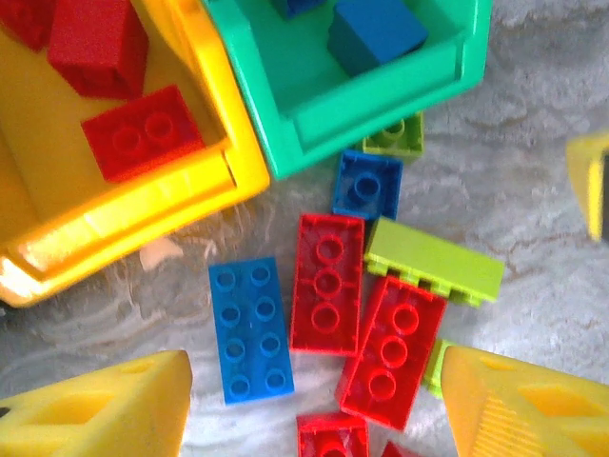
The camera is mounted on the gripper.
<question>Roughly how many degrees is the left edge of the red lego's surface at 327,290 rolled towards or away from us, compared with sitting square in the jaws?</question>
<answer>Towards us by 3°</answer>
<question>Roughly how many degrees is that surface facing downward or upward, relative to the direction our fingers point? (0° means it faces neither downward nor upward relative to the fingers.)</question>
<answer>Upward by 39°</answer>
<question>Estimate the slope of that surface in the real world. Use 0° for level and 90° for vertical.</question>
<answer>6°</answer>
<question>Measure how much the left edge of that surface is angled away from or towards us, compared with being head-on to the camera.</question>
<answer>Towards us by 4°</answer>
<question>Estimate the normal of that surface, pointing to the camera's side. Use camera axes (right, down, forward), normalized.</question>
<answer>x=0.02, y=-0.23, z=-0.97</answer>
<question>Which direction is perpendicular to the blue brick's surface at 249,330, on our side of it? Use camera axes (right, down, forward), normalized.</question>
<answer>x=0.07, y=-0.16, z=-0.98</answer>
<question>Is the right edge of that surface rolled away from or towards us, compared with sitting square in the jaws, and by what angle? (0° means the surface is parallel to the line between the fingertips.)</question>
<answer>Away from us by 6°</answer>
